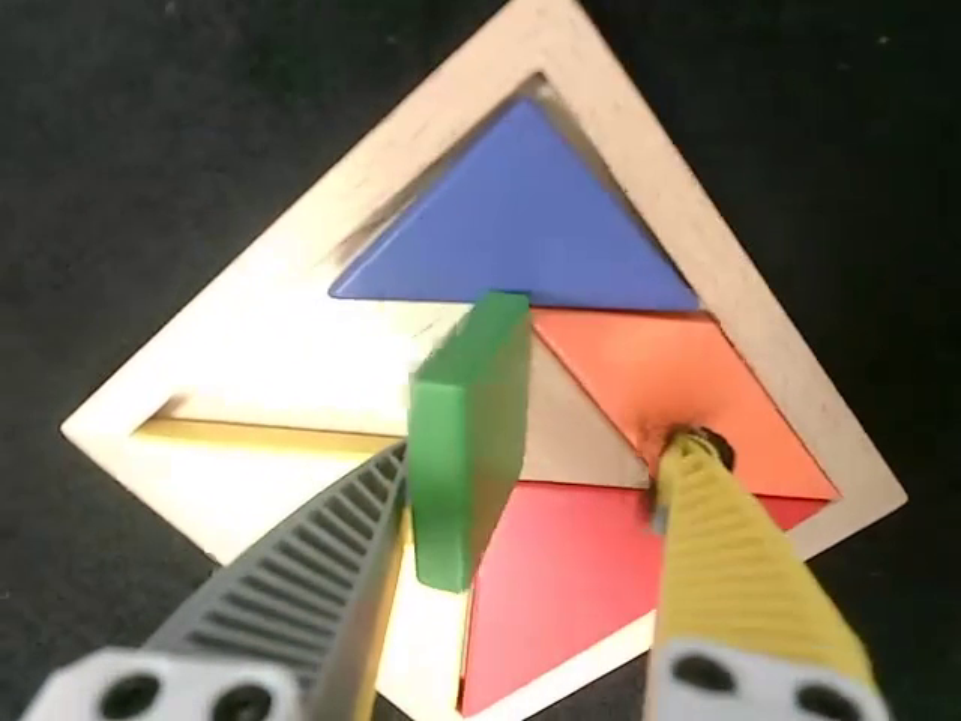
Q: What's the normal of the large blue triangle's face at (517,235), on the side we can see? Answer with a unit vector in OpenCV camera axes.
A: x=-0.01, y=0.43, z=-0.90
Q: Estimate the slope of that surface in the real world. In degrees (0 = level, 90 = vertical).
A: 1 deg
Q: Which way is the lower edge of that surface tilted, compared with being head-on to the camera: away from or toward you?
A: away
